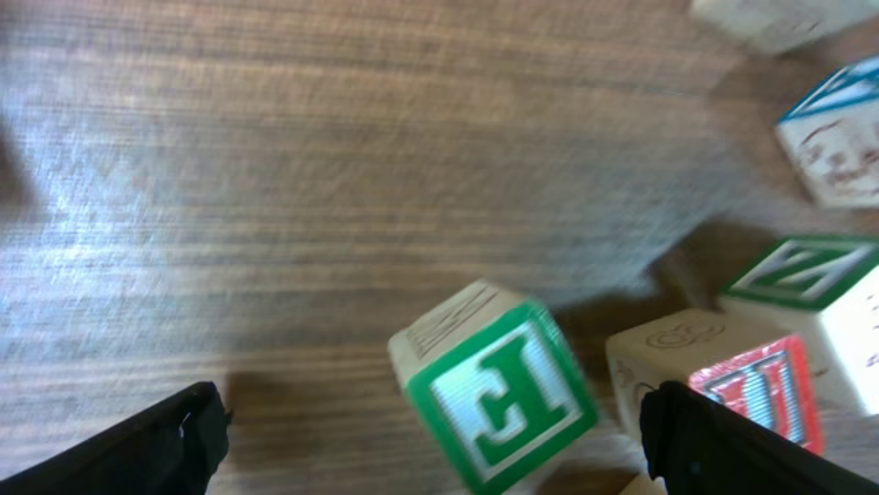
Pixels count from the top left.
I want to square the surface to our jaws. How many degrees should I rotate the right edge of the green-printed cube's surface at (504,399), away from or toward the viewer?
Turn it toward the viewer by 6°
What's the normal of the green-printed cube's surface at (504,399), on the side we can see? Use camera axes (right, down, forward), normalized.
x=0.11, y=-0.01, z=-0.99
